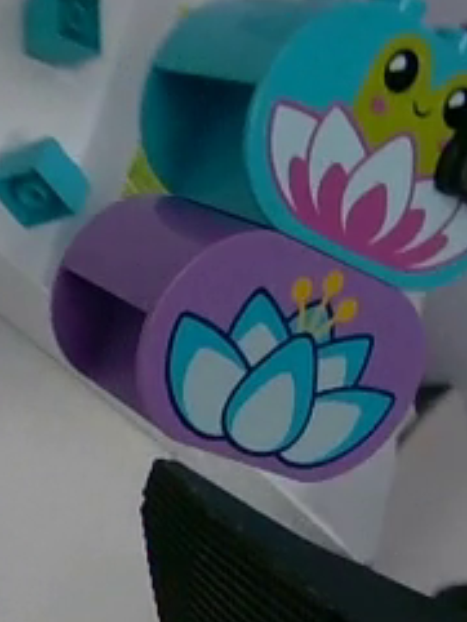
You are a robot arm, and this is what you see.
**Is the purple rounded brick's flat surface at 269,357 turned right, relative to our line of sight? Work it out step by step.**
Normal (right, down, forward): [0.57, 0.28, -0.77]
Result: Yep.

